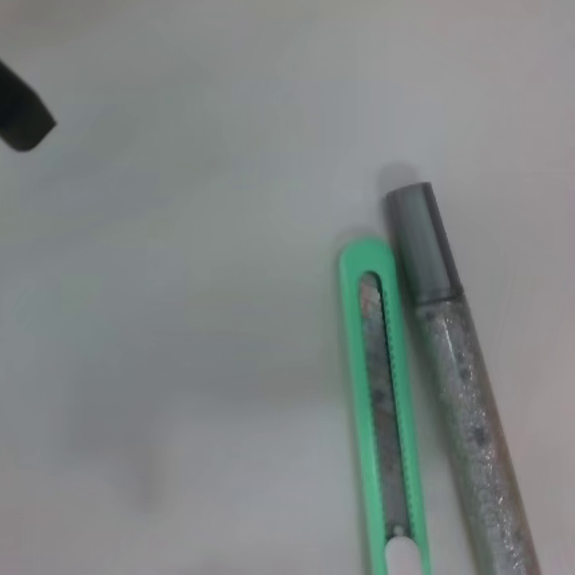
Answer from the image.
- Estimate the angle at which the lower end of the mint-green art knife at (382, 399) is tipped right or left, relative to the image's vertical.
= 6° right
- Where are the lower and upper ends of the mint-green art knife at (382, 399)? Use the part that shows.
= (401, 574) and (365, 239)
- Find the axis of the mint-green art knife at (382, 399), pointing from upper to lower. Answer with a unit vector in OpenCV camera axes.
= (0.09, 0.99, -0.06)
